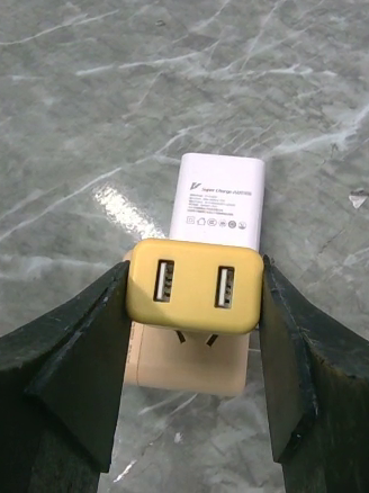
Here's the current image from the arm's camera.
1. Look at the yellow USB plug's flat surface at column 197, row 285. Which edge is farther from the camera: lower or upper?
Upper
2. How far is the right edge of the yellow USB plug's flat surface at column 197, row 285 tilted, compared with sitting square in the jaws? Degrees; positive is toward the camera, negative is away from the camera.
0
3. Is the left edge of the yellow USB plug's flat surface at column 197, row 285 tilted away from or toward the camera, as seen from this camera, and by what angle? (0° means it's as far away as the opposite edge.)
Away by 3 deg
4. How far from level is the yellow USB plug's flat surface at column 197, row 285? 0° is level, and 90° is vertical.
3 deg
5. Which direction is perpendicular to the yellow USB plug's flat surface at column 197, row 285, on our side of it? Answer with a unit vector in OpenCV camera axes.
(-0.07, -0.24, -0.97)
